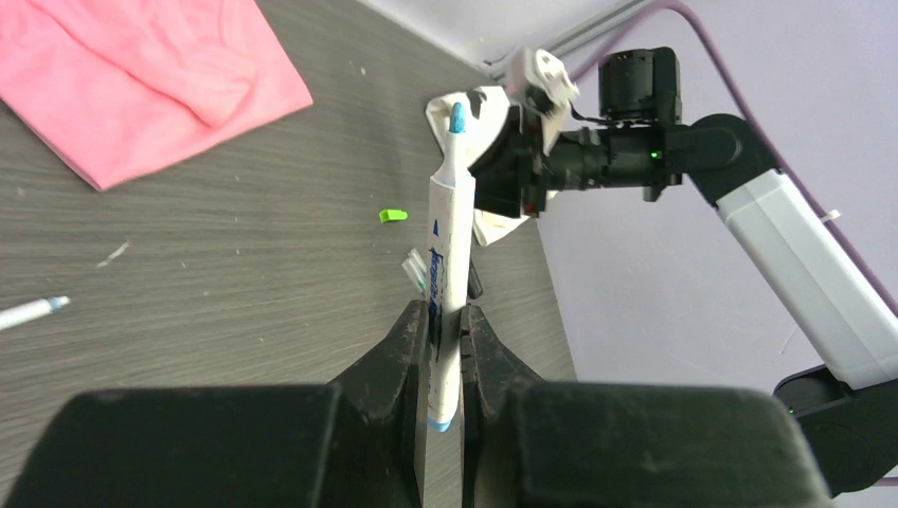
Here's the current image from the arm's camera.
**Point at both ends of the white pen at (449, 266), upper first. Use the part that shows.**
(457, 103) and (441, 431)

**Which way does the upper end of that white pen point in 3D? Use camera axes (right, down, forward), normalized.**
x=0.04, y=-0.92, z=-0.39

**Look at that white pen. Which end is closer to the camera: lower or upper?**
Upper

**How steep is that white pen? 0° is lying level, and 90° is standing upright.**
30°

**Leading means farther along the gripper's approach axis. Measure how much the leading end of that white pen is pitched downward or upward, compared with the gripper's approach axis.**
Up by 64°

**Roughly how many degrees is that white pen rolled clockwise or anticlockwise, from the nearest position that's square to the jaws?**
Clockwise by 3°

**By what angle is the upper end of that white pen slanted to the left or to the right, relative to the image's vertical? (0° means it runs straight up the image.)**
Right by 3°

